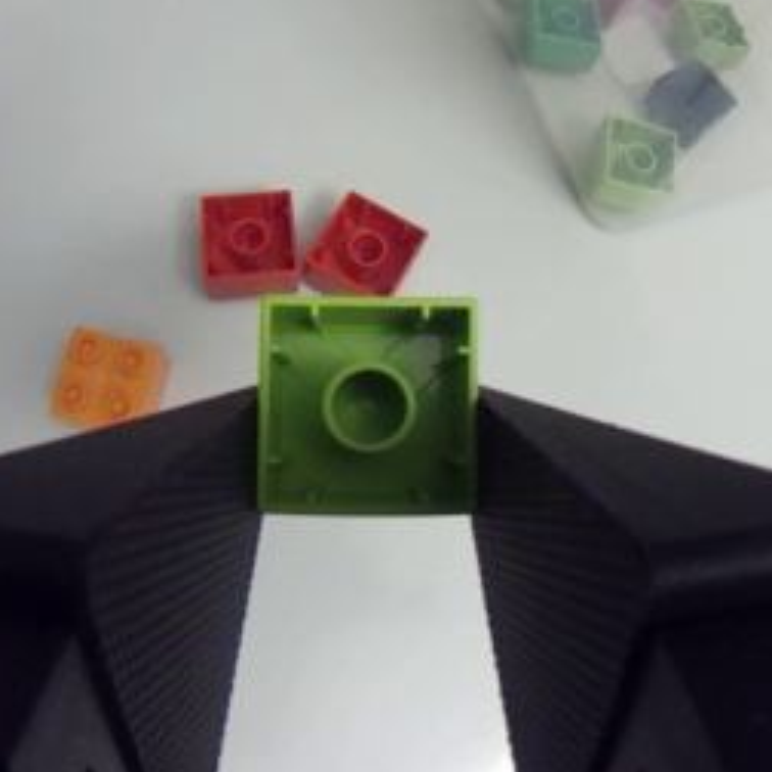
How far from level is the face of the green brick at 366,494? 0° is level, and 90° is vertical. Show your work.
Normal (right, down, forward): (0.03, -0.01, -1.00)
Up: (0.13, -0.23, -0.96)
Result: 14°
